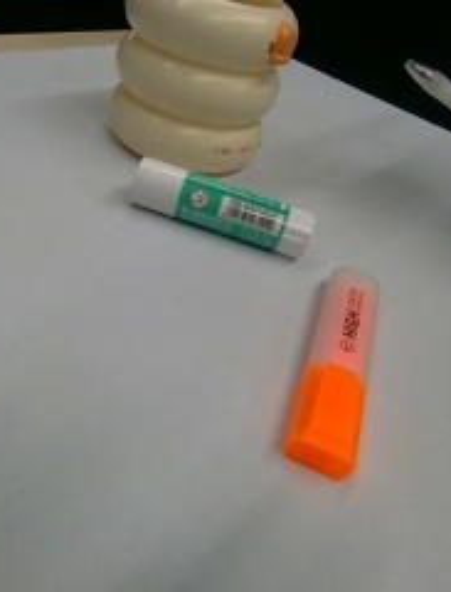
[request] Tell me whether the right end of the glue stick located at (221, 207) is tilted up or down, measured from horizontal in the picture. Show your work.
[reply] Ends: right (310, 236); left (133, 178)
Result: Down
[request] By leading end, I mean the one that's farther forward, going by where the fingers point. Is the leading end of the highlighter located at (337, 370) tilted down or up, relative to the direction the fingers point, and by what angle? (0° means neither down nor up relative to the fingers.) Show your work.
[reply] Ends: upper (358, 269); lower (316, 474)
Axis, lower to upper (right, down, forward): (0.29, -0.55, 0.78)
Fingers: (-0.09, -0.30, 0.95)
Result: Up by 19 degrees
